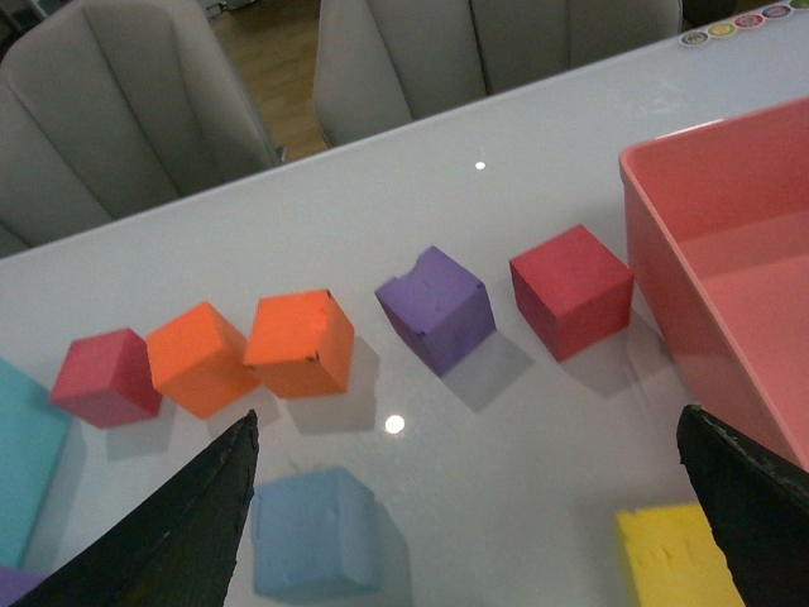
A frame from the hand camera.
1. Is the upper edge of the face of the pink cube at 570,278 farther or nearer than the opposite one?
Farther.
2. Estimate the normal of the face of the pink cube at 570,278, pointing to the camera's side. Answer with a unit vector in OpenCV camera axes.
(-0.28, -0.57, -0.77)
